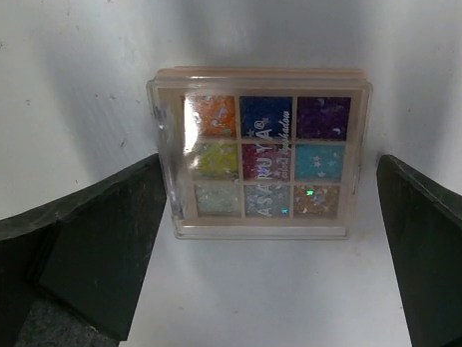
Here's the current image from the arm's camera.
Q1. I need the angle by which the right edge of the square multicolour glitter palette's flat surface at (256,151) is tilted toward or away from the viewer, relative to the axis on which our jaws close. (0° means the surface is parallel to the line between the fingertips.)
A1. 3 degrees away from the viewer.

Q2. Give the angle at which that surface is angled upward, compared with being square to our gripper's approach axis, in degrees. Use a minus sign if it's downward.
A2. 18

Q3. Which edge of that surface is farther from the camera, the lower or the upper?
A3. The lower edge.

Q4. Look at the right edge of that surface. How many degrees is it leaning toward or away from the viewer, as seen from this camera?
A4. 2 degrees toward the viewer.

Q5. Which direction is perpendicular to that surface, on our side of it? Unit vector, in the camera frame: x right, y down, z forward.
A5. (-0.08, 0.65, -0.76)

